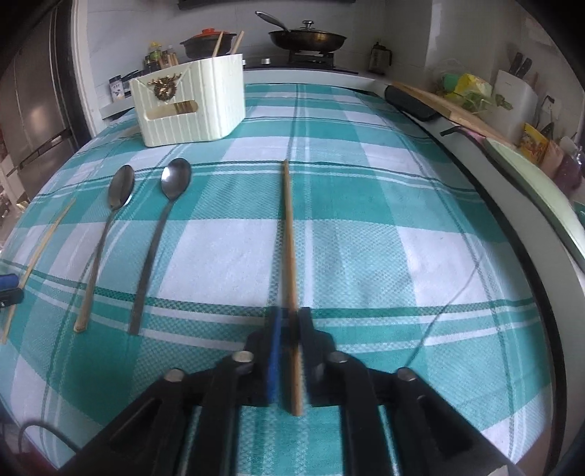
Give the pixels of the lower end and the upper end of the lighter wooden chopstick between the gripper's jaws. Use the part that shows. (297, 415) and (286, 160)
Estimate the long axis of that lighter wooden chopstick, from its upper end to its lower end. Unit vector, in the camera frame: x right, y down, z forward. x=0.04, y=0.73, z=-0.68
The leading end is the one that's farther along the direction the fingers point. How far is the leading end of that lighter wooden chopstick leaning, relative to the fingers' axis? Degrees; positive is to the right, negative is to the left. -2
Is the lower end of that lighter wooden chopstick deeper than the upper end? no
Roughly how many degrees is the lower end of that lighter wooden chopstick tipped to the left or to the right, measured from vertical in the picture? 2 deg right
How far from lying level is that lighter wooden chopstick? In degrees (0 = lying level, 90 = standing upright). 2 deg
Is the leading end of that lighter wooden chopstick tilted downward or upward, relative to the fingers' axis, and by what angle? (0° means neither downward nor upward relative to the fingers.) 36 deg up
